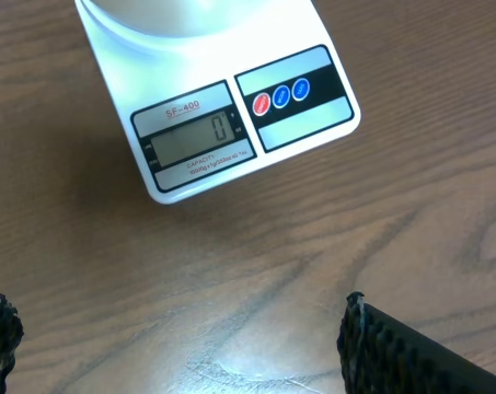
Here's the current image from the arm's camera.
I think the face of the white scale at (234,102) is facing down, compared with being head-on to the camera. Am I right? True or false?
False
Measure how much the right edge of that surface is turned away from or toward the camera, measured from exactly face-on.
12 degrees away
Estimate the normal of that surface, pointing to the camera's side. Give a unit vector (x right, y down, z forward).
(0.23, -0.08, -0.97)
